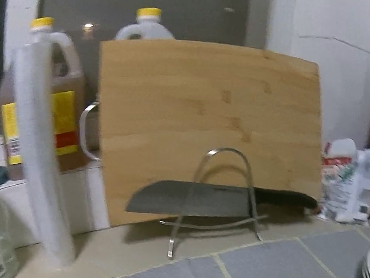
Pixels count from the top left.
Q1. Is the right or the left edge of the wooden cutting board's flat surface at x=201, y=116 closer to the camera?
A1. left

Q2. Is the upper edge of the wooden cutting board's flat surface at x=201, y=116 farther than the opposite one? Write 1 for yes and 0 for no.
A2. 1

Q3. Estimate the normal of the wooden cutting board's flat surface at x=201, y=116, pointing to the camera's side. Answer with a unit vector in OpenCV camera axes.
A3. [0.29, -0.09, -0.95]

